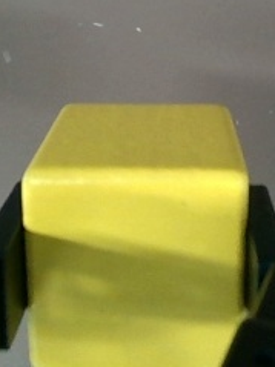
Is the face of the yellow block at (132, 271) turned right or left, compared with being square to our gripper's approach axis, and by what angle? 1 degree right
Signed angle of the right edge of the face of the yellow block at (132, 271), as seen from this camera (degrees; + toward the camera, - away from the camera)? 4
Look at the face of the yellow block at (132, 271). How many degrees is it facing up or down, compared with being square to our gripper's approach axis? 0 degrees
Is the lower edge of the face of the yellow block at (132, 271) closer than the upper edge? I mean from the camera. Nope
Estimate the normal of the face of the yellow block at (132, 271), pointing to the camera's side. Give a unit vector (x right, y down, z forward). (-0.05, 0.41, -0.91)
